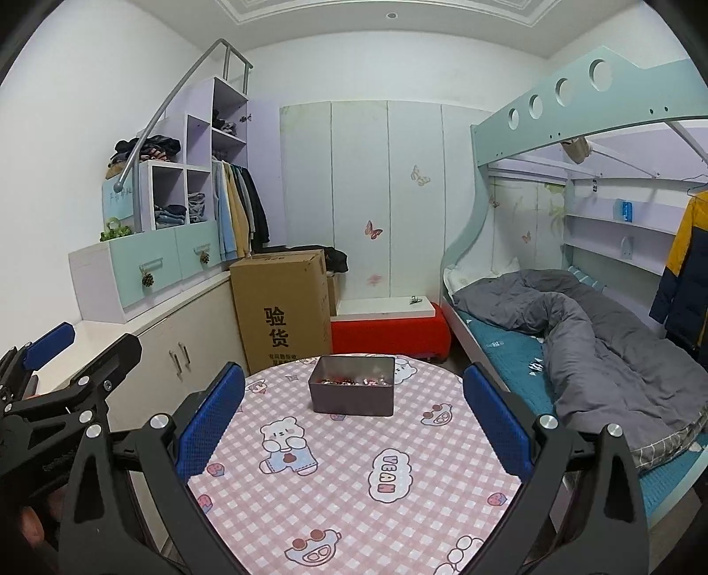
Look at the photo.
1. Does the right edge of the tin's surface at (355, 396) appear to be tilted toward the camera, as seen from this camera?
yep
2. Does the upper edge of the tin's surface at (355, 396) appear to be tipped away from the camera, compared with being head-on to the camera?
nope
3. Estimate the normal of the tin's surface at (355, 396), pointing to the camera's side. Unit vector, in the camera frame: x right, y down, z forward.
[-0.14, 0.28, -0.95]
